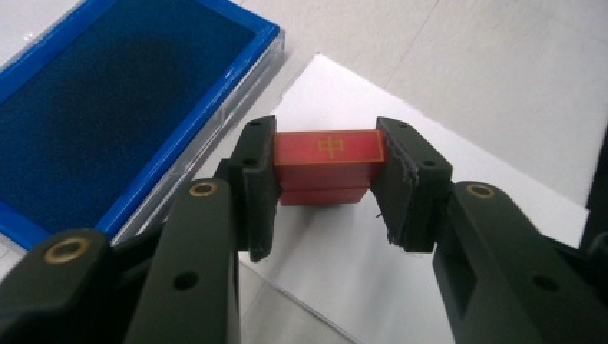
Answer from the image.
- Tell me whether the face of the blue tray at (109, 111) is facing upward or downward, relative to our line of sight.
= up
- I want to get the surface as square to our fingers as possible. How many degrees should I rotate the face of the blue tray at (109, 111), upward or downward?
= turn it down by 37°
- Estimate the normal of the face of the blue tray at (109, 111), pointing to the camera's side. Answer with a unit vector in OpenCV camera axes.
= (0.06, -0.34, -0.94)
